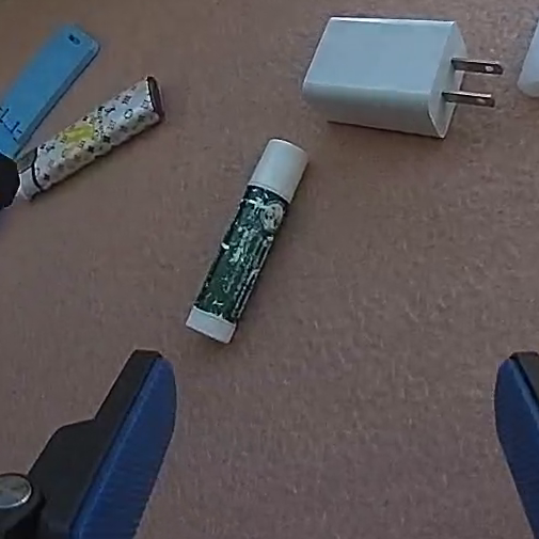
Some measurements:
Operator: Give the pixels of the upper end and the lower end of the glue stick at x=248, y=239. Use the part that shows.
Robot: x=290, y=143 and x=207, y=337
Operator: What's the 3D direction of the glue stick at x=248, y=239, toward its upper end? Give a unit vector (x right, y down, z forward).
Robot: (0.38, -0.92, 0.11)
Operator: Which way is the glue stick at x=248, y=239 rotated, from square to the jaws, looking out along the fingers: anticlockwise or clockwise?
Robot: Clockwise
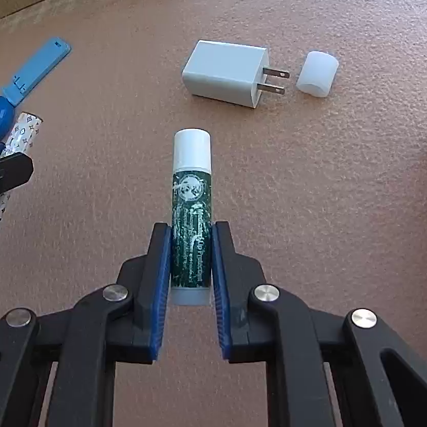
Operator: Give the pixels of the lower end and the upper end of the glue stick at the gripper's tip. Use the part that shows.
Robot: x=191, y=304 and x=192, y=129
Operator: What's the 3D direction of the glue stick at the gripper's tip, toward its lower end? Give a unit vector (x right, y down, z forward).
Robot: (0.03, 0.95, -0.32)
